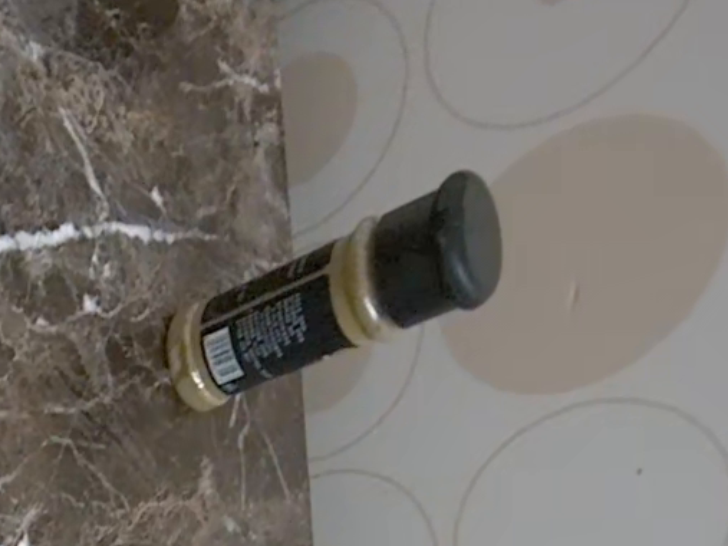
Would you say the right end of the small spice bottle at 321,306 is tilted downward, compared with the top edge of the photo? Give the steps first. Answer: Ends: right 500,229; left 169,371
Result: No
